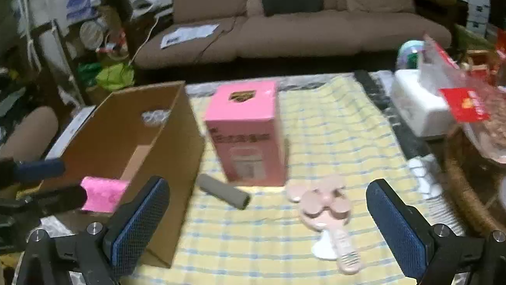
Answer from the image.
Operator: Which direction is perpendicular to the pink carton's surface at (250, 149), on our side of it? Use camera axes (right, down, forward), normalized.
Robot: x=-0.14, y=0.68, z=-0.72
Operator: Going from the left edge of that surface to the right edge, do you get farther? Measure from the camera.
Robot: No.
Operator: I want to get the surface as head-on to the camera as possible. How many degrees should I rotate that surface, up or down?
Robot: Turn it up by 45 degrees.
